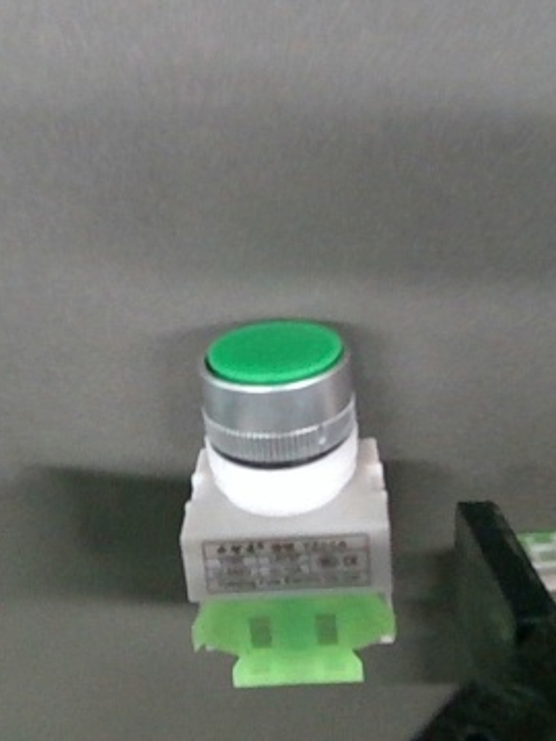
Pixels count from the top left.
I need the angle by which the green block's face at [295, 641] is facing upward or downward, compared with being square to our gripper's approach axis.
0°

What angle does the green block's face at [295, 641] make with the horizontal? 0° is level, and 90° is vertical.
12°

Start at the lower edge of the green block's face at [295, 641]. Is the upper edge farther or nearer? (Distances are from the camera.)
nearer

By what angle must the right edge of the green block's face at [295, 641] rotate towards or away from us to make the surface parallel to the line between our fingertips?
turn it 1° away from us

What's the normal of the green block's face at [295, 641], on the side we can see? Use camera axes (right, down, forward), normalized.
(-0.01, 0.23, -0.97)

